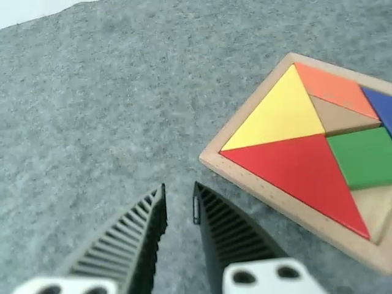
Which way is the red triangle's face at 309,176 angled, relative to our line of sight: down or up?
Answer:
Up.
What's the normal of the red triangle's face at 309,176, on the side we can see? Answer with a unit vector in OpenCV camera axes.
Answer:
x=-0.17, y=-0.52, z=-0.84
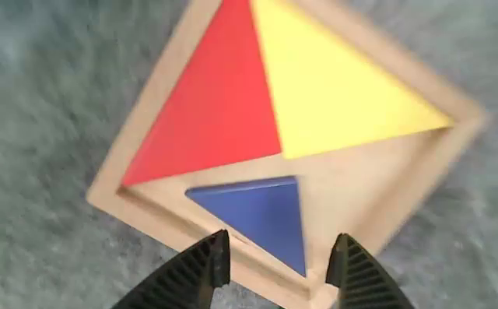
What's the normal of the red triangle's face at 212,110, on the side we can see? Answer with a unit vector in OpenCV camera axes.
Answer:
x=0.05, y=0.22, z=-0.98
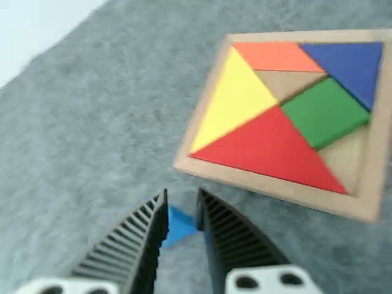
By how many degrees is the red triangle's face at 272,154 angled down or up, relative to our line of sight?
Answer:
Up by 20 degrees.
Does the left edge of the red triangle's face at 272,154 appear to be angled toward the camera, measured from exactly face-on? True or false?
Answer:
False.
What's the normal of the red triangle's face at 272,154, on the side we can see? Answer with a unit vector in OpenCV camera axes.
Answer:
x=-0.39, y=-0.35, z=-0.85
